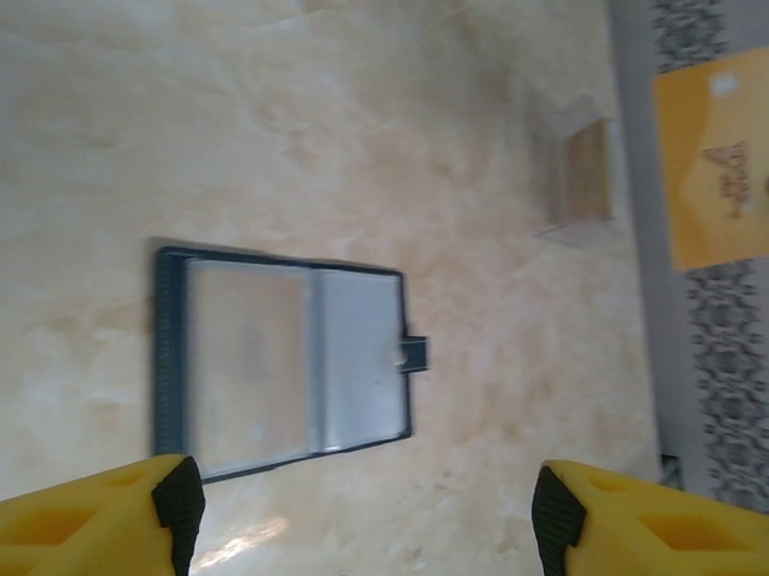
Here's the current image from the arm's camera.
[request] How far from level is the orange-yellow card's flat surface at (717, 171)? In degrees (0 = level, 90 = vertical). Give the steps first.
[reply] Normal (right, down, forward): [-0.40, 0.18, -0.90]
Up: [0.71, -0.10, -0.70]
Result: 71 degrees
